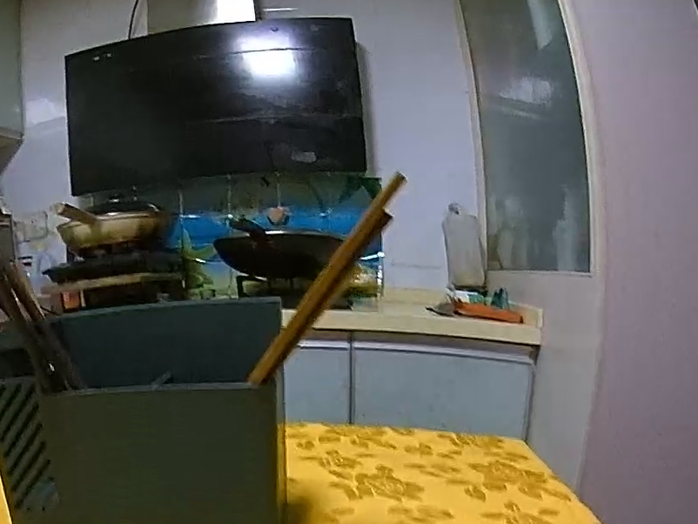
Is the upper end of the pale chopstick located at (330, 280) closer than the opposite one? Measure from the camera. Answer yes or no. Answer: Yes.
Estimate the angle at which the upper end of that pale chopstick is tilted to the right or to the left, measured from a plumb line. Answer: To the right by 34 degrees.
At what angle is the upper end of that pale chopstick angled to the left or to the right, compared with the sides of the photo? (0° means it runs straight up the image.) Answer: To the right by 35 degrees.
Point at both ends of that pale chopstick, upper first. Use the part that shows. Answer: (404, 176) and (256, 387)
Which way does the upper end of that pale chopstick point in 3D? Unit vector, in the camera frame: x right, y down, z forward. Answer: x=0.56, y=-0.80, z=-0.22
